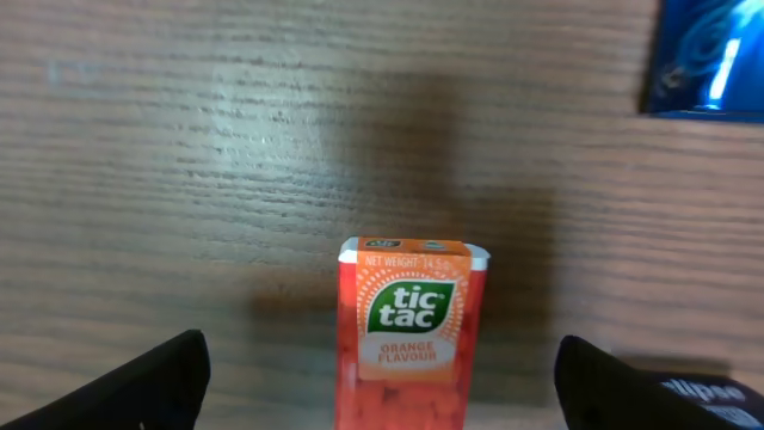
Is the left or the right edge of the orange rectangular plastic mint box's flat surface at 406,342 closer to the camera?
The left edge
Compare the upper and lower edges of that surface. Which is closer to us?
The upper edge
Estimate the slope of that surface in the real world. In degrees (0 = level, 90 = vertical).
4°
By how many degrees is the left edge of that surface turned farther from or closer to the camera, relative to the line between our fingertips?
Closer to the camera by 7°
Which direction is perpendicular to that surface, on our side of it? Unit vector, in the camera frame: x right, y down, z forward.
x=0.07, y=0.23, z=-0.97
